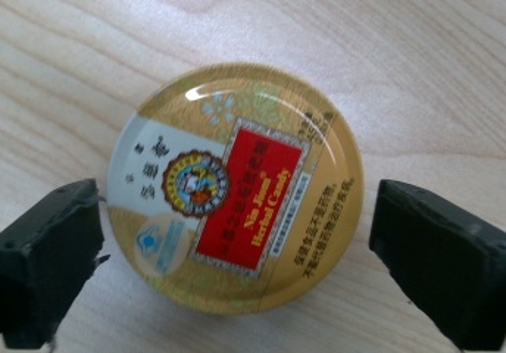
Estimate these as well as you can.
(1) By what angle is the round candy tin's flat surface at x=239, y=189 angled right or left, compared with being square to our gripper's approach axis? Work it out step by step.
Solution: Normal (right, down, forward): [0.18, 0.18, -0.97]
Fingers: [-0.13, -0.31, 0.94]
Result: Right by 2 degrees
